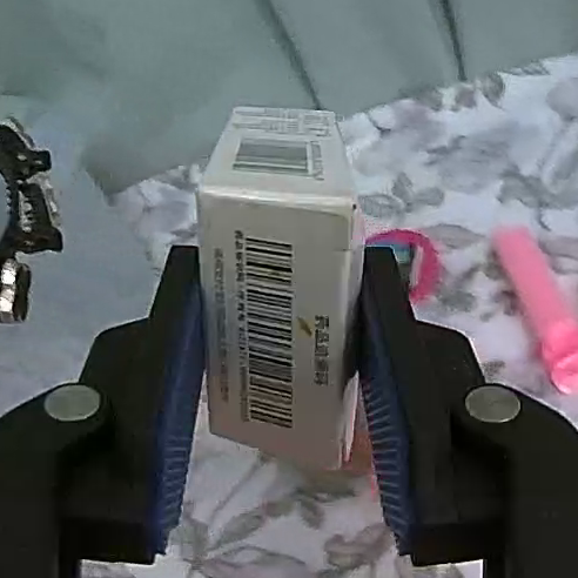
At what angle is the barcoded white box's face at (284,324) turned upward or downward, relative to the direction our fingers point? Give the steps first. Normal (right, down, forward): [-0.25, 0.54, -0.80]
Fingers: [-0.02, -0.53, 0.85]
Result: Down by 2 degrees
